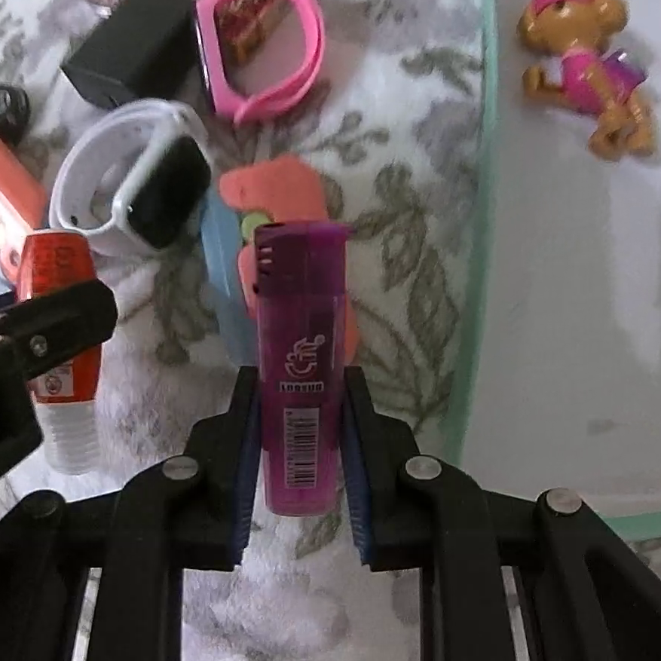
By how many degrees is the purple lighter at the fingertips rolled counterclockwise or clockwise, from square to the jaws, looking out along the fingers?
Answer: 0°
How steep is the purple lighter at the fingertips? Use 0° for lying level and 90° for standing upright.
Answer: 27°
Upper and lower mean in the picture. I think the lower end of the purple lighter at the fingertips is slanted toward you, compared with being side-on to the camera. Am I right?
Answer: No
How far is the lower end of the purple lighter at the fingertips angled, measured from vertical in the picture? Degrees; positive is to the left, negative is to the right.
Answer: 1
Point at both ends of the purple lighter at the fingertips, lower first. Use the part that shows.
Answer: (298, 515) and (302, 221)
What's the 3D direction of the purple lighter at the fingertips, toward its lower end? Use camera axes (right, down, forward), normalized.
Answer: [-0.03, 0.91, 0.41]
